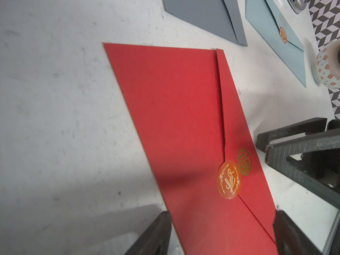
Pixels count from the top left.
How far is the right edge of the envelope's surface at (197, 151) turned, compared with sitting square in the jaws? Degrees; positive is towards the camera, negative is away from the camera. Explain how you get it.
Normal (right, down, forward): (0.43, -0.19, -0.88)
Line between the fingertips: (0.96, 0.00, -0.28)
Result: -41
